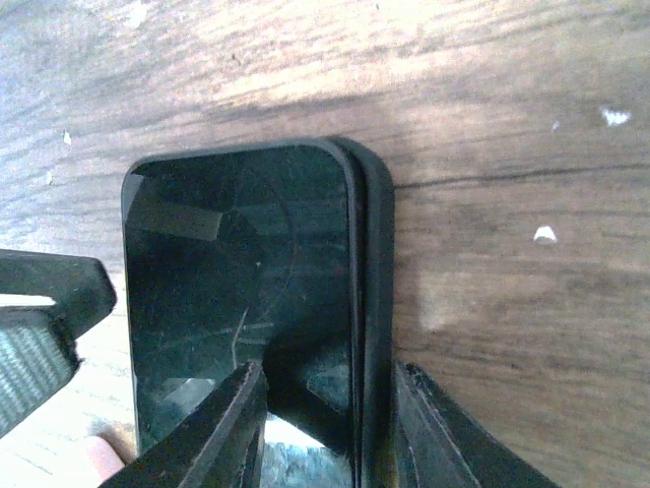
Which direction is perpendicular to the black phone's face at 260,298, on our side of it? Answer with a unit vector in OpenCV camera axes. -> [-0.44, 0.07, -0.90]
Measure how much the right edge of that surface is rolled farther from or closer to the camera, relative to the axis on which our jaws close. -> Closer by 25°
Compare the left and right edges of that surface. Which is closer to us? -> Right
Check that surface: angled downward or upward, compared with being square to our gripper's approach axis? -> Up
